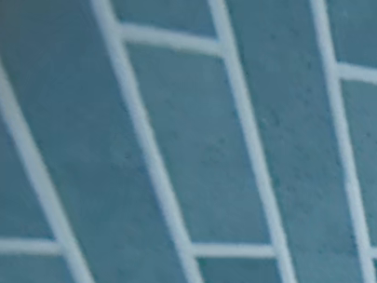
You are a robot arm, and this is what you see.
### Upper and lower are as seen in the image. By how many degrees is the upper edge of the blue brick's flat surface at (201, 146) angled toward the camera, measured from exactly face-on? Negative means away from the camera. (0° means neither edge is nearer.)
13

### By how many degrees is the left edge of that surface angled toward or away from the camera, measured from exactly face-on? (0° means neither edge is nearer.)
8° toward

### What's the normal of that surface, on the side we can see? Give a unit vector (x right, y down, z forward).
(0.13, 0.23, -0.97)

